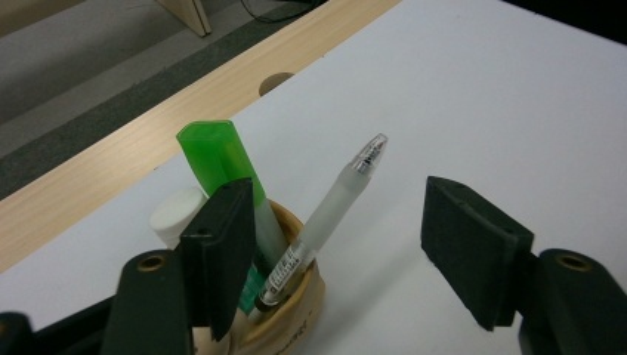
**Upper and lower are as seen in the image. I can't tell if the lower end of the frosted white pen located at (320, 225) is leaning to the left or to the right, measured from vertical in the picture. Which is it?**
left

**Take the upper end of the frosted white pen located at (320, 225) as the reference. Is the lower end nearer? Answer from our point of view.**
no

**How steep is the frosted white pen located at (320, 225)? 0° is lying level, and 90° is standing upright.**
38°

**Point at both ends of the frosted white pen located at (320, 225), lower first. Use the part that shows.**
(251, 319) and (384, 136)

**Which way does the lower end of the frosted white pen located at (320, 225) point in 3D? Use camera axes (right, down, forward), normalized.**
(-0.54, 0.79, 0.29)

